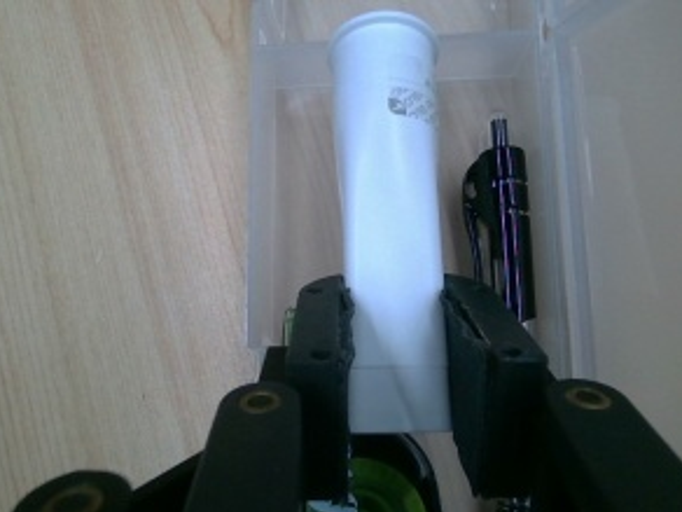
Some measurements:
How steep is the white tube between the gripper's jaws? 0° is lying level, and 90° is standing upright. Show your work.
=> Ends: lower column 402, row 430; upper column 380, row 11
Axis, upper to lower (right, down, forward): [0.04, 0.99, -0.11]
Up: [-0.08, -0.18, -0.98]
Result: 4 degrees
